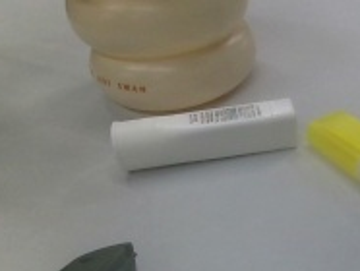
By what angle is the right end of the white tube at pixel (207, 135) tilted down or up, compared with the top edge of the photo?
8 degrees up
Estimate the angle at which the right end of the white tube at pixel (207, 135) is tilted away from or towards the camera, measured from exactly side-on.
2 degrees towards
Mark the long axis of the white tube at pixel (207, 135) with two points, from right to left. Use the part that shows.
(296, 123) and (112, 147)
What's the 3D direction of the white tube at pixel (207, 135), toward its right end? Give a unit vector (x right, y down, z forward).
[0.98, -0.15, -0.10]
